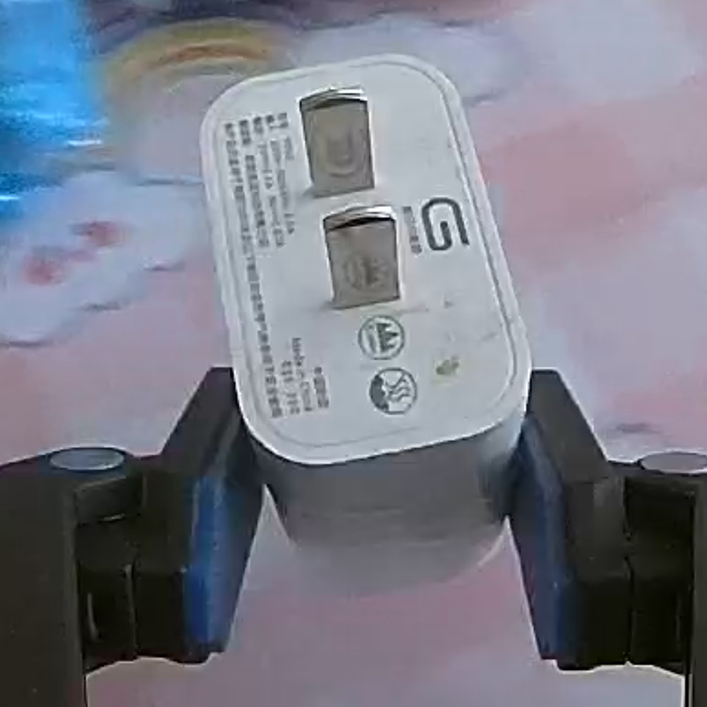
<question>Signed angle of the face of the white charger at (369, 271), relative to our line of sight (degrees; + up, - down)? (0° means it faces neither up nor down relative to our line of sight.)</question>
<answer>23</answer>
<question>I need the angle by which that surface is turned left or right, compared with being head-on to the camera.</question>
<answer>left by 5 degrees</answer>
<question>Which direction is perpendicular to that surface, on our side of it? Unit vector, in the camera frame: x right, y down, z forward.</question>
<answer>[-0.10, -0.34, -0.94]</answer>
